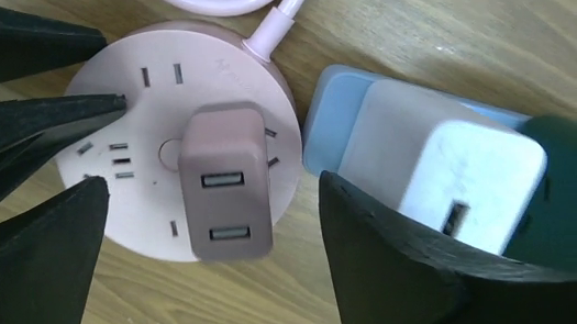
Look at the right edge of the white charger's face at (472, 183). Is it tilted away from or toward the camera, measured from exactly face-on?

away from the camera

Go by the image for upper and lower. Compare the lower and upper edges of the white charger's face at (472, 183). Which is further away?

the lower edge

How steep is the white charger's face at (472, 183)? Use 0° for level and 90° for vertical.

1 degree

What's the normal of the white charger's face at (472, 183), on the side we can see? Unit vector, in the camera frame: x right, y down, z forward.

(0.08, 0.41, -0.91)

